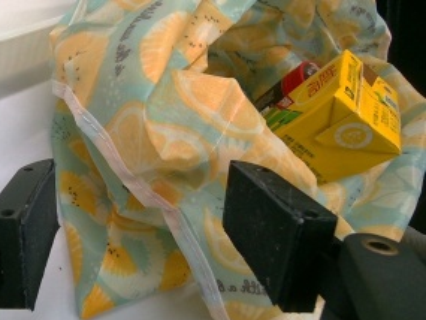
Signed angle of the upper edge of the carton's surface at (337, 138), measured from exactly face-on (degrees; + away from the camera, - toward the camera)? -33
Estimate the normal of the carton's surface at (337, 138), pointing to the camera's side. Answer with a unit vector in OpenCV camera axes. (-0.29, 0.58, -0.76)
